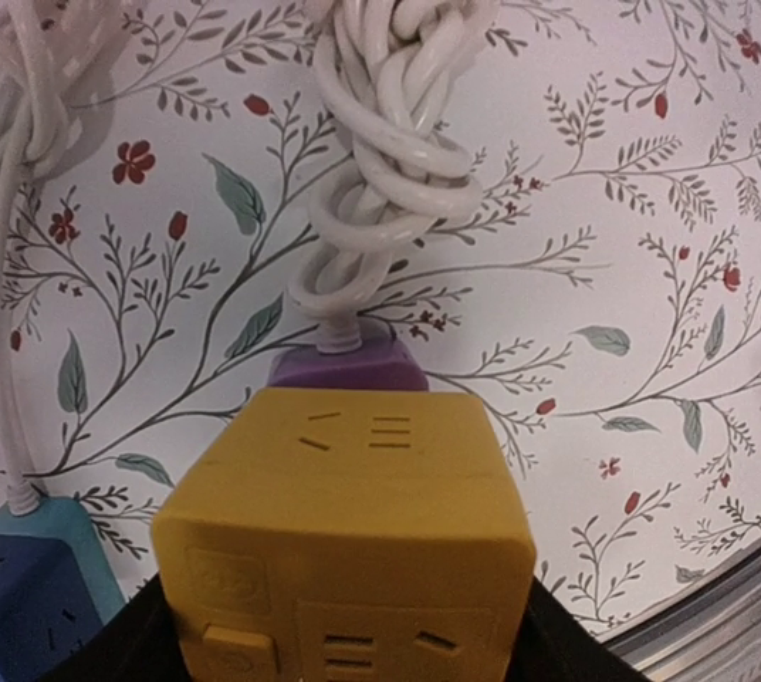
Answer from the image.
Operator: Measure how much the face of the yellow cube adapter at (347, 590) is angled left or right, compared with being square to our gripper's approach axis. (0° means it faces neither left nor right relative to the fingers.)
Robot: 6° left.
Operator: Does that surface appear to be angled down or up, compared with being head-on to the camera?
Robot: Down.
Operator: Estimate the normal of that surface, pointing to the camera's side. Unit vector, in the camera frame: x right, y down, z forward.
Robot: [-0.03, 0.20, -0.98]
